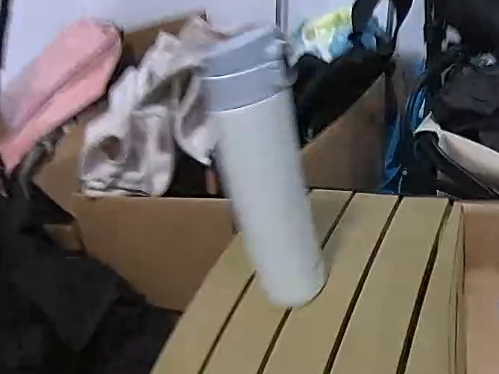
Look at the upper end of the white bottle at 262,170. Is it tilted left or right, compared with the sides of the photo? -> Left.
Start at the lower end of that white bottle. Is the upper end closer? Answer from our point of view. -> Yes.
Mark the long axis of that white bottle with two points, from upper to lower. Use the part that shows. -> 238,33 and 303,304
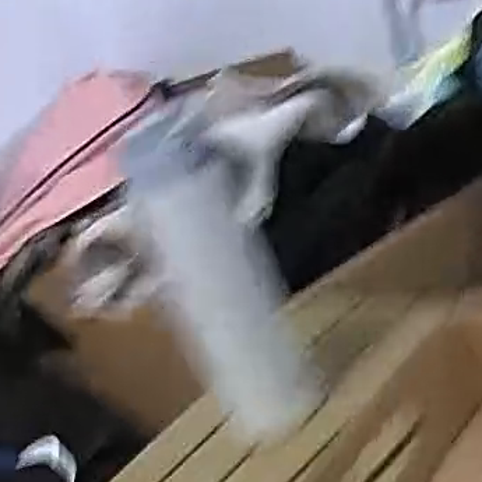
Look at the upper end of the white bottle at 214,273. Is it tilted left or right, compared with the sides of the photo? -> Left.
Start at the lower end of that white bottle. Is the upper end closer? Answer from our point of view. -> Yes.
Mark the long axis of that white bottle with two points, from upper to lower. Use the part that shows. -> 154,109 and 282,436
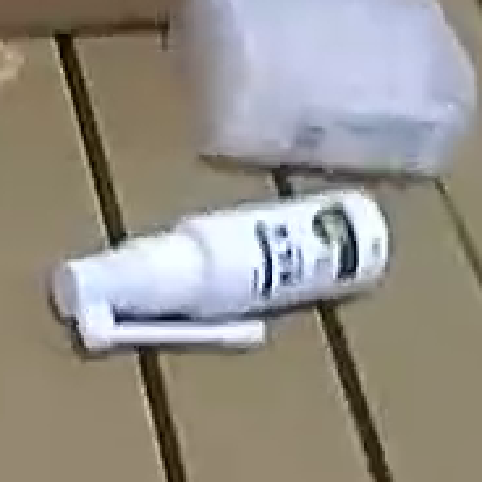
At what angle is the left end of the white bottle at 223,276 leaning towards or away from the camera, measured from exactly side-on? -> 25 degrees towards the camera.
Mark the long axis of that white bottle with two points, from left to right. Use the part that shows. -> 59,323 and 387,226
